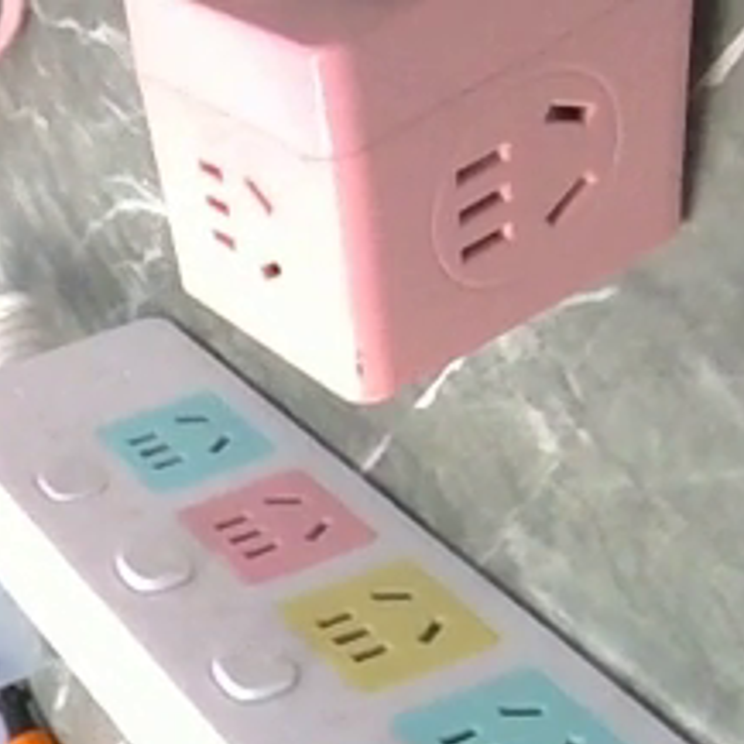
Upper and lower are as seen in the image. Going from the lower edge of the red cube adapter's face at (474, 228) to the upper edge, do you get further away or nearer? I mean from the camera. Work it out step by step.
Normal (right, down, forward): x=0.59, y=0.39, z=-0.71
Result: nearer
